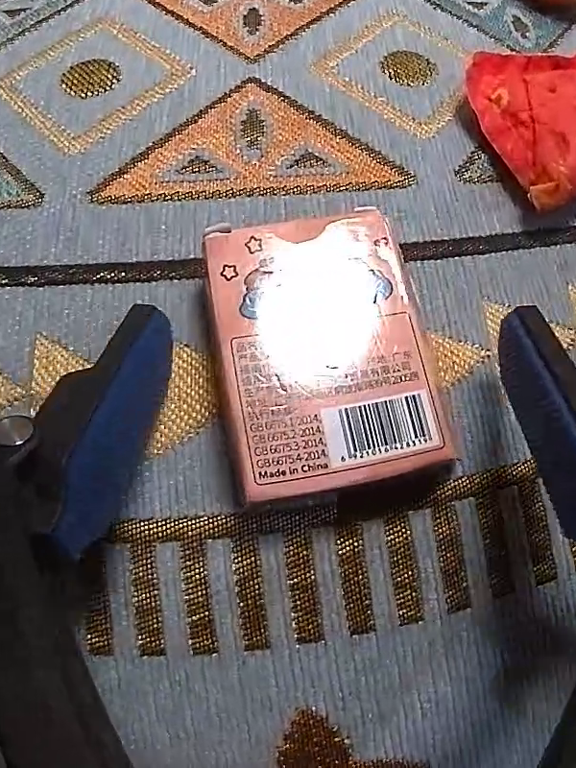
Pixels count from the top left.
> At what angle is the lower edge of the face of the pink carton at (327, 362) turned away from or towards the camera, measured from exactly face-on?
17° towards
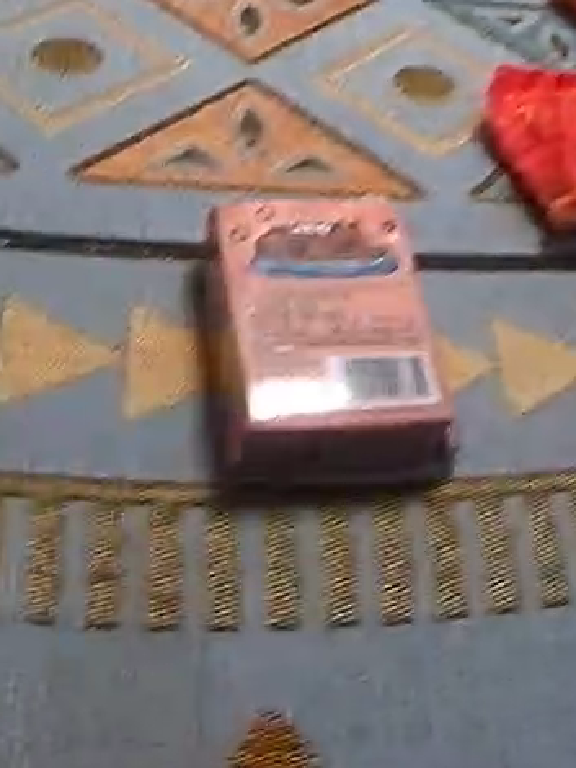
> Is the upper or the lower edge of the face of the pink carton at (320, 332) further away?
Upper
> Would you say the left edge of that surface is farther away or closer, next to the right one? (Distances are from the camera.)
Closer
